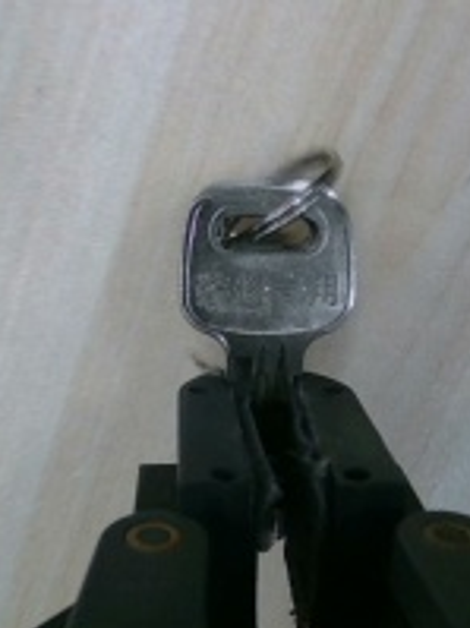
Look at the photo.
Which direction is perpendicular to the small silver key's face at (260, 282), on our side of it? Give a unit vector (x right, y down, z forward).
x=0.02, y=0.07, z=-1.00
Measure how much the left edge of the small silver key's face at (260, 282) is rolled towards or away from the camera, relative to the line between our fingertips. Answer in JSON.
{"direction": "away", "degrees": 1}
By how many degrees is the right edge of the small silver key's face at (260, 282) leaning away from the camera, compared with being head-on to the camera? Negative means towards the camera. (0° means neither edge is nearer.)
3
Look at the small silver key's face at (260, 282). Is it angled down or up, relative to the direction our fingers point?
Up
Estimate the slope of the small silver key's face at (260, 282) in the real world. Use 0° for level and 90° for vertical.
0 degrees
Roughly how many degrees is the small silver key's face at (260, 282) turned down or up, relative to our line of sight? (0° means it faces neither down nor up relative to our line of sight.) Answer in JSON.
{"direction": "down", "degrees": 2}
